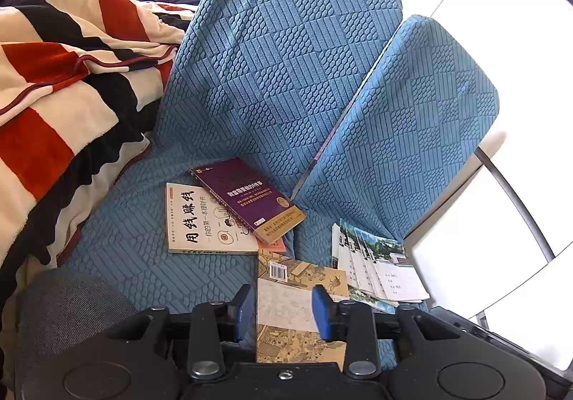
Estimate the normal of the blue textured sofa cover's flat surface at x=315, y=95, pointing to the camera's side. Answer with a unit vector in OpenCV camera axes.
(0.01, 0.58, -0.82)
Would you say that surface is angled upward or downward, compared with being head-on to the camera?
Down.
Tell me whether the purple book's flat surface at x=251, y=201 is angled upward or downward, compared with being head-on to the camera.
Up.
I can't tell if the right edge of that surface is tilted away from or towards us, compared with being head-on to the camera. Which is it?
Away.
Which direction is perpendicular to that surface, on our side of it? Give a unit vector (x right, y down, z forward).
(0.47, -0.72, -0.51)
